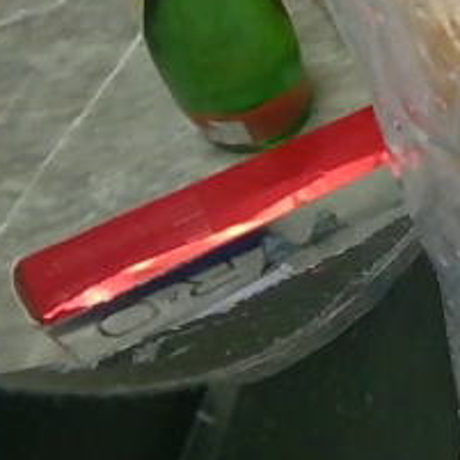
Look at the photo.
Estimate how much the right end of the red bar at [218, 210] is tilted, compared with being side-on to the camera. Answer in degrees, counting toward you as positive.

0

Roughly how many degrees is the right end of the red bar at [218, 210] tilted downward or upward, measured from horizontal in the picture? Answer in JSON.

{"direction": "up", "degrees": 25}

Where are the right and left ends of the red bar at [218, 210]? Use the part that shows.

[381, 133] and [22, 302]

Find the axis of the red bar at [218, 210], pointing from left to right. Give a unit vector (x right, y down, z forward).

(0.89, -0.45, 0.00)

